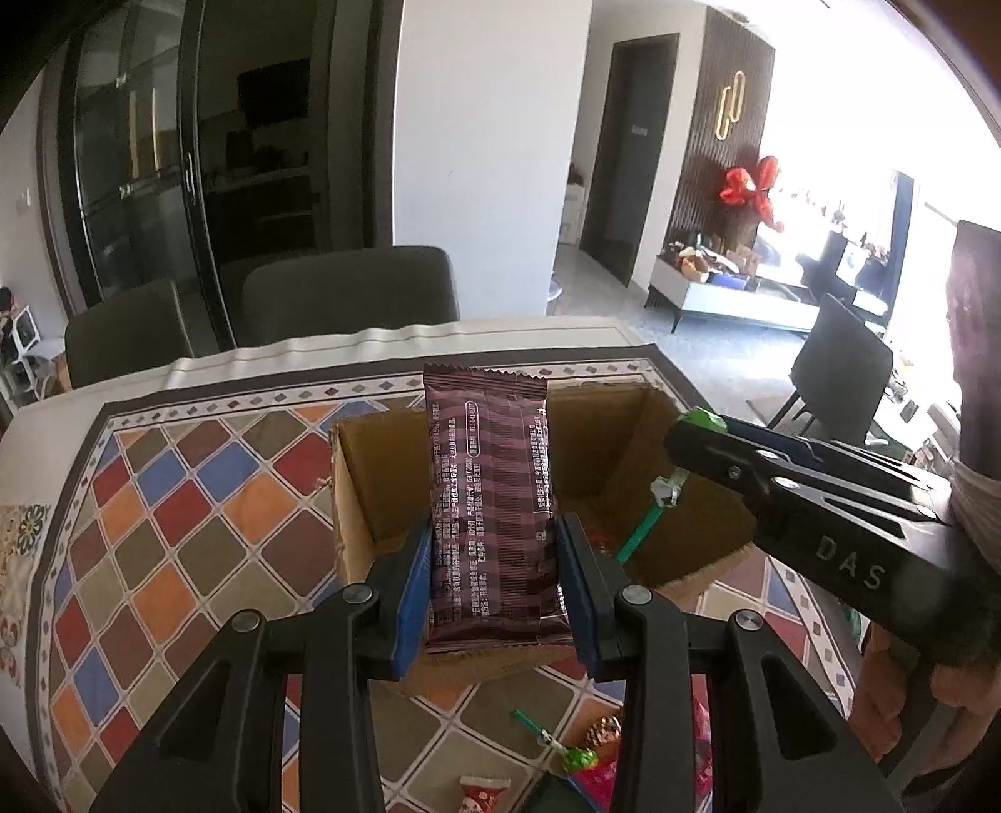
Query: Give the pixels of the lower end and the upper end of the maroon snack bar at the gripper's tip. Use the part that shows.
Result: column 498, row 651 and column 482, row 360
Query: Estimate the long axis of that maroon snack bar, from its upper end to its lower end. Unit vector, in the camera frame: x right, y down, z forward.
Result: (0.06, 0.89, -0.46)
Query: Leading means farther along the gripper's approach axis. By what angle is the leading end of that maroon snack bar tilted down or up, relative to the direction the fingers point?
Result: up by 50 deg
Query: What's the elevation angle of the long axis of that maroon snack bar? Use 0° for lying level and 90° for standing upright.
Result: 21 deg
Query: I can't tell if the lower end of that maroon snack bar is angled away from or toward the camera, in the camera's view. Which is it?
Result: toward the camera
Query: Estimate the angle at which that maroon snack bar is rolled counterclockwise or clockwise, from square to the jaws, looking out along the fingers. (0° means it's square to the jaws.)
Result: counterclockwise by 4 deg
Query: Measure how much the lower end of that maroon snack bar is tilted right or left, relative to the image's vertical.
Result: right by 3 deg
